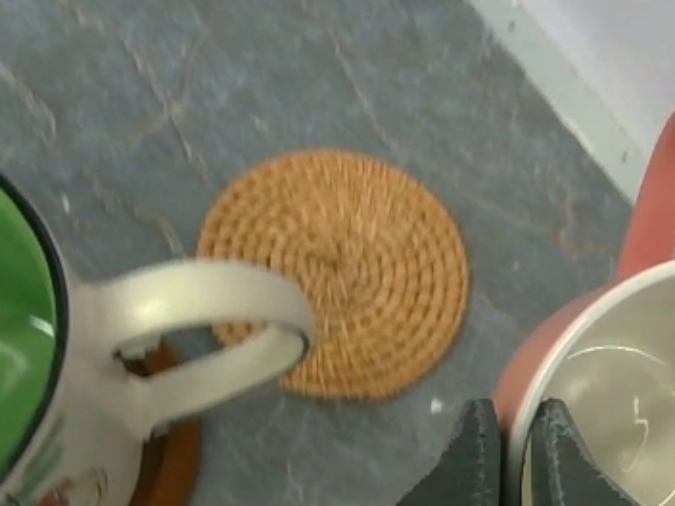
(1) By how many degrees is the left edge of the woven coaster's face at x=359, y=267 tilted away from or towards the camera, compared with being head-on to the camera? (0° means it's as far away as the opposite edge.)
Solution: towards the camera by 6°
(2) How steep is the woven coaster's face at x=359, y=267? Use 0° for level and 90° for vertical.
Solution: 2°
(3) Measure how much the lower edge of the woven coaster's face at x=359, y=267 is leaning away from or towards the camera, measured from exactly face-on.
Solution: towards the camera by 23°
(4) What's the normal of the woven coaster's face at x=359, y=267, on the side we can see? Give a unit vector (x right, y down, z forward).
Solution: [0.07, -0.40, -0.91]
